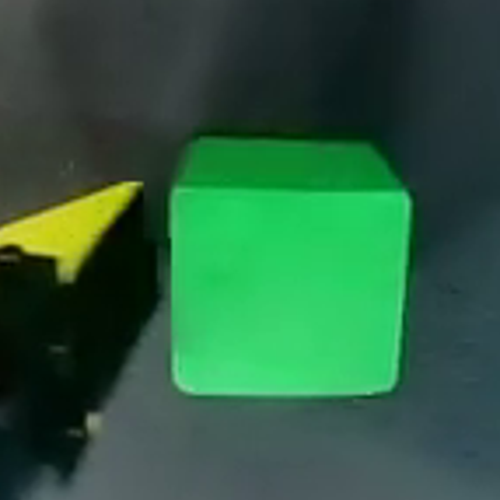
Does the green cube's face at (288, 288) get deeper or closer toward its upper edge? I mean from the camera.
Closer
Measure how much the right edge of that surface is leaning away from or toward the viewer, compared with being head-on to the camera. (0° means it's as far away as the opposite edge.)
Away by 3°
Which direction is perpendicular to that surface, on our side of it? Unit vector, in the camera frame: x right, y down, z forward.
[0.00, 0.32, -0.95]
